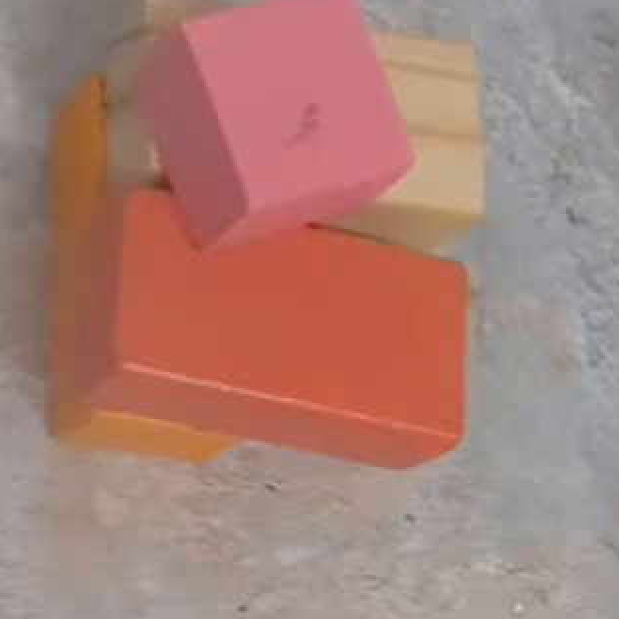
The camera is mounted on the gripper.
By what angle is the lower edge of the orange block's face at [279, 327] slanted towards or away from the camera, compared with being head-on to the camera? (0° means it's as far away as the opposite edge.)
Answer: 22 degrees towards
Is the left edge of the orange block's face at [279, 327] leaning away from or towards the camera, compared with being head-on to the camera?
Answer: towards
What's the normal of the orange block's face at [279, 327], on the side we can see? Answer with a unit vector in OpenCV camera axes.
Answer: (0.55, -0.32, -0.77)
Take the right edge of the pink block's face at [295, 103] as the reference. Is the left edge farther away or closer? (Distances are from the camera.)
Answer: closer
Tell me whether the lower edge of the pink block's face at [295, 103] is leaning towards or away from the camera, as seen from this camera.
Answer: towards
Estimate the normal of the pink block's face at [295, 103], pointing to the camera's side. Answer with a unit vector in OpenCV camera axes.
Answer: (0.55, -0.34, -0.76)
